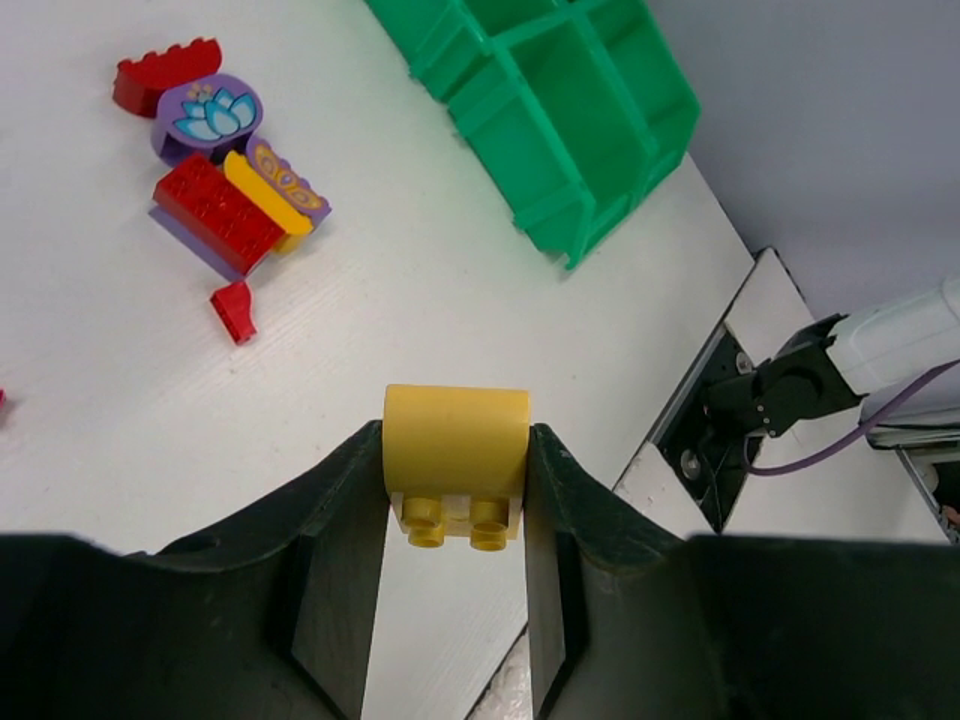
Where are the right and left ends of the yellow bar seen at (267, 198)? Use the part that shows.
(307, 236) and (224, 157)
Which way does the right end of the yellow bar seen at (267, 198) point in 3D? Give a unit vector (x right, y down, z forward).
[0.68, 0.67, 0.30]
